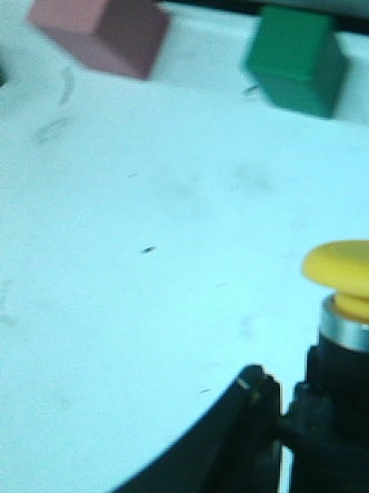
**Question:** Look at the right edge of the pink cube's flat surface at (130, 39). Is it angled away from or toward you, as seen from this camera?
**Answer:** Away.

